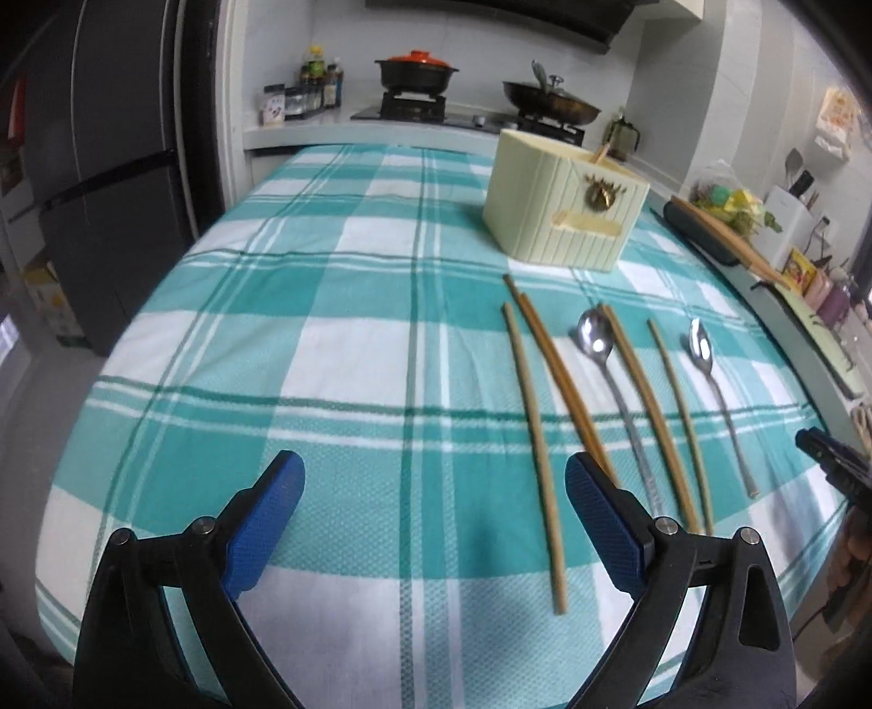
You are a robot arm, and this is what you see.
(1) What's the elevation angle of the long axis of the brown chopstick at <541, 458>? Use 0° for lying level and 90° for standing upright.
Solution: 1 degree
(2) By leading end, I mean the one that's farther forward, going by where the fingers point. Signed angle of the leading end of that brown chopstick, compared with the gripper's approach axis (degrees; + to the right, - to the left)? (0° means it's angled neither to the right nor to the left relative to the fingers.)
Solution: 0
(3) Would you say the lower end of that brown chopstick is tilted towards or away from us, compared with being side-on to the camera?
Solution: towards
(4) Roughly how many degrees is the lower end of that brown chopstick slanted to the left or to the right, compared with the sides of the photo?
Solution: right by 10 degrees
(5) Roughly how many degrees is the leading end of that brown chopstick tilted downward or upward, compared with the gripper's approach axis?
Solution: up by 31 degrees
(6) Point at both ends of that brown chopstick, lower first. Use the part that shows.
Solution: <562, 614> and <506, 302>
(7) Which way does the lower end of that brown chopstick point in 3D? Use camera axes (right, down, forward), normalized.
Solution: [0.00, 0.71, -0.70]
